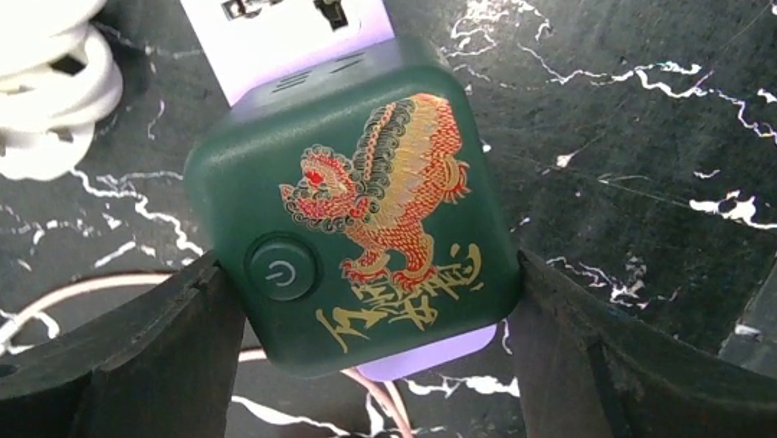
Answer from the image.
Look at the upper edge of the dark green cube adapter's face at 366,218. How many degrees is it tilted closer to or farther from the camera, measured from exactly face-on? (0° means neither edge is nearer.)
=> Closer by 21°
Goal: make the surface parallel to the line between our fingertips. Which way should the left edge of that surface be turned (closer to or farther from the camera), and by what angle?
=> 0°
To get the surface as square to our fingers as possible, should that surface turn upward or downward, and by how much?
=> Turn it down by 33°
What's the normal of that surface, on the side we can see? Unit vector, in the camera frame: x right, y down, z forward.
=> (0.00, 0.35, -0.94)
